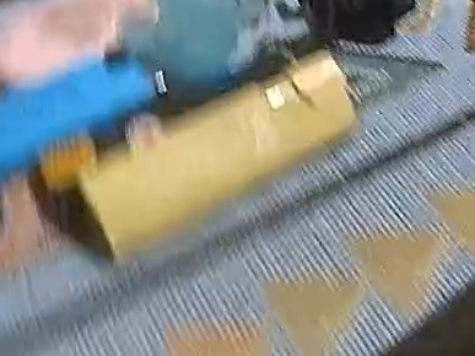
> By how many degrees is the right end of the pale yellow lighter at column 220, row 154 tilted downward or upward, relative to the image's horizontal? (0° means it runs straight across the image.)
up by 30°
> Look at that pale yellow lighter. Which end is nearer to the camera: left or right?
left
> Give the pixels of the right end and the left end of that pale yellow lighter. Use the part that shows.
column 347, row 80 and column 94, row 228
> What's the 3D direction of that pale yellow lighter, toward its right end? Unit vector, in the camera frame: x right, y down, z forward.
[0.82, -0.49, 0.30]
